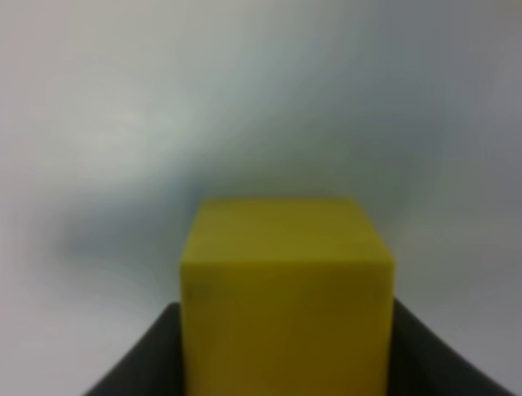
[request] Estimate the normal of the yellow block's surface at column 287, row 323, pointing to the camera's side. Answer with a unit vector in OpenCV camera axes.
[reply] (0.04, 0.18, -0.98)
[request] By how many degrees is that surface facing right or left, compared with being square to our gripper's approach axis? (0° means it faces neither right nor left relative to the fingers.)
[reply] 1° right.
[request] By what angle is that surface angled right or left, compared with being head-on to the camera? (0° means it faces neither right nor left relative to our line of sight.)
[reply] 5° right.
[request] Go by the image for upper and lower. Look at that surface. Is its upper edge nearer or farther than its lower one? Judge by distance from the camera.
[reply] Nearer.
